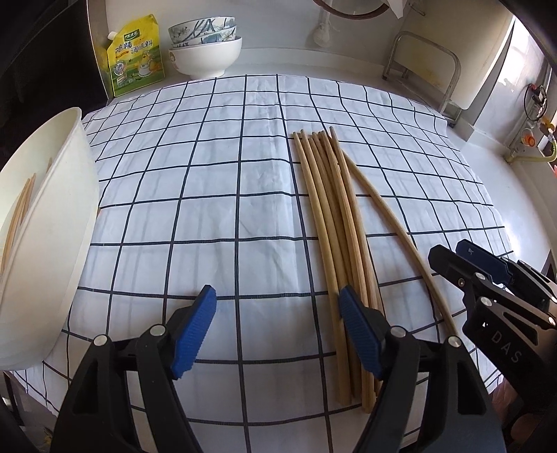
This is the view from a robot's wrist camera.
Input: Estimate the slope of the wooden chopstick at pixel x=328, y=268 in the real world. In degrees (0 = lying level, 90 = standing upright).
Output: 0 degrees
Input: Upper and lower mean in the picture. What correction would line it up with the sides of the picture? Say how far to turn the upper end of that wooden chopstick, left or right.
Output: Turn it 10 degrees right
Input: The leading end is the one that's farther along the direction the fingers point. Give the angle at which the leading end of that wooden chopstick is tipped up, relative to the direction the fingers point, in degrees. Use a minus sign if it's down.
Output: 45
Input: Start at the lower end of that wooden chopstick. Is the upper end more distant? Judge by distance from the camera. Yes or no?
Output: Yes
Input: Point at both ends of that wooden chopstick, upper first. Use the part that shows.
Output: x=296, y=132 and x=347, y=405
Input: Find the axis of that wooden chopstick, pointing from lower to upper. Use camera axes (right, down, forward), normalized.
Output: (-0.09, -0.85, 0.52)
